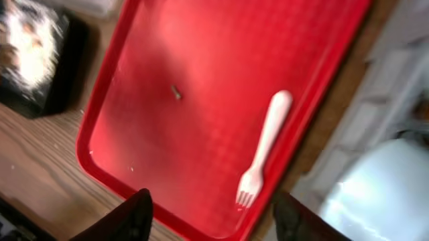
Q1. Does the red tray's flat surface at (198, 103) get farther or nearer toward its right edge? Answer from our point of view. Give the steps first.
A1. Normal (right, down, forward): (-0.27, 0.02, -0.96)
Result: nearer

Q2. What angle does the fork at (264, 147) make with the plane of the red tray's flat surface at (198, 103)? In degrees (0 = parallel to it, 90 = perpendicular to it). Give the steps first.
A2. Ends: upper (285, 90); lower (242, 206)
Axis, lower to upper (right, down, forward): (0.32, -0.94, -0.09)
Other normal: (-0.27, 0.02, -0.96)
Result: 1°

